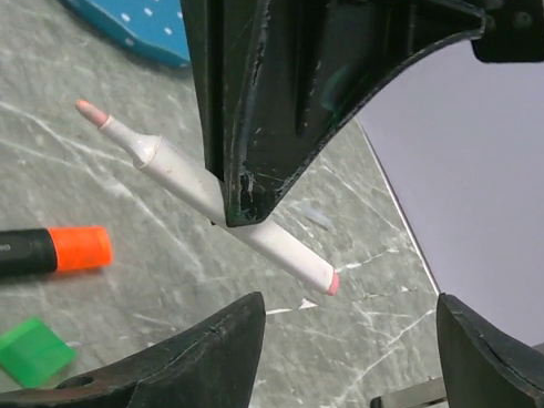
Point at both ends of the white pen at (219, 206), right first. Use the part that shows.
(336, 291) and (77, 103)
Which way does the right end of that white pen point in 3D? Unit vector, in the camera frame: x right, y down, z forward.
[0.66, 0.55, 0.51]
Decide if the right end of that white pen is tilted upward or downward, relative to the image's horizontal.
Down
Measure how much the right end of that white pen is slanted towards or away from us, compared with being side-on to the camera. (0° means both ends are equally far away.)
29 deg away
